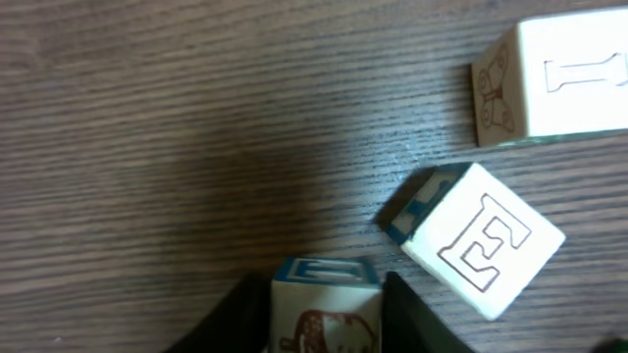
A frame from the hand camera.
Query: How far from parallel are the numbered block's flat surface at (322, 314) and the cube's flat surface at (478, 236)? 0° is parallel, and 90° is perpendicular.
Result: 2 degrees
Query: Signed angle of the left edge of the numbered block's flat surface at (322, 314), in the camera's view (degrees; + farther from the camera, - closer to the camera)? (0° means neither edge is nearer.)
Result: 3
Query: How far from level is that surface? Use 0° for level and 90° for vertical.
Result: 4 degrees
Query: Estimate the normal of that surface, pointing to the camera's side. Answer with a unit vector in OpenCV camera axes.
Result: [-0.08, 0.04, -1.00]
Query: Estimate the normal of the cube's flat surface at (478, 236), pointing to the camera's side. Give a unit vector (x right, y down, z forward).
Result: [-0.09, 0.00, -1.00]
